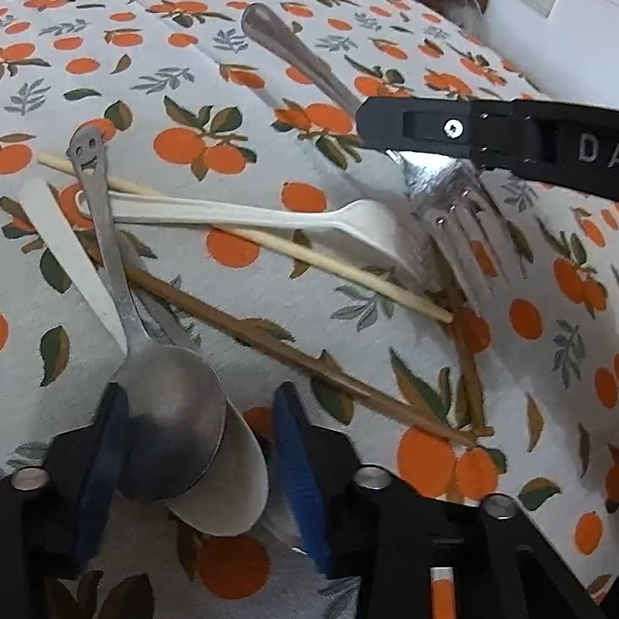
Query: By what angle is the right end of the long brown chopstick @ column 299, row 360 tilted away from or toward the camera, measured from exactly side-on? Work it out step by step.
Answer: Ends: right column 475, row 448; left column 121, row 268
Axis, left to right (right, down, forward): (0.89, 0.45, 0.02)
Result: Away by 4 degrees
